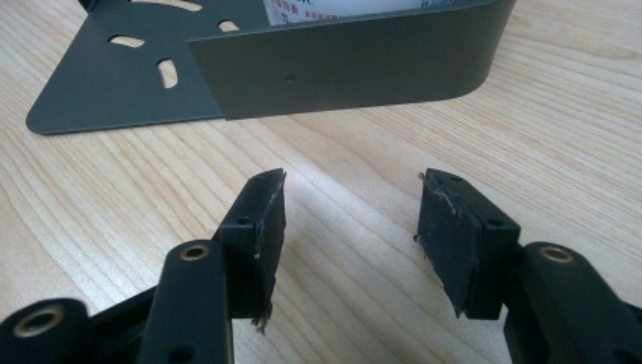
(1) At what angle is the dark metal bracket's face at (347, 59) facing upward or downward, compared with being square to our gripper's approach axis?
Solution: Down by 41°.
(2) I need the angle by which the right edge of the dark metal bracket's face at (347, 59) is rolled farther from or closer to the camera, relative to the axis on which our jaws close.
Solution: Farther by 2°.
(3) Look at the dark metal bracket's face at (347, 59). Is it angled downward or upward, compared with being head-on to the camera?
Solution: Down.
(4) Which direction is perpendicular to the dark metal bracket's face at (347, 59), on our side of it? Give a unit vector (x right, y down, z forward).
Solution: x=0.03, y=0.86, z=-0.51
